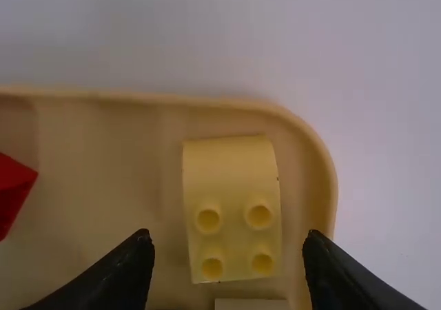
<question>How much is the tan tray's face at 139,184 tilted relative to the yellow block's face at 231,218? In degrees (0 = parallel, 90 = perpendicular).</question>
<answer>10°</answer>
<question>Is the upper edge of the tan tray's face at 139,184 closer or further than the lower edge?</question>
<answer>closer</answer>
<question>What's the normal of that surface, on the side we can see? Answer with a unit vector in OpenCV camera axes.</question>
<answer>(-0.03, 0.15, -0.99)</answer>
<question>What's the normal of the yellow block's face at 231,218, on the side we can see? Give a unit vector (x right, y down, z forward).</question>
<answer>(-0.02, -0.02, -1.00)</answer>
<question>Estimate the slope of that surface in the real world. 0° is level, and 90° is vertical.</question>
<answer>9°</answer>
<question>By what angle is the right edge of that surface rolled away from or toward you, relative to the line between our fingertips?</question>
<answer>away from me by 1°</answer>
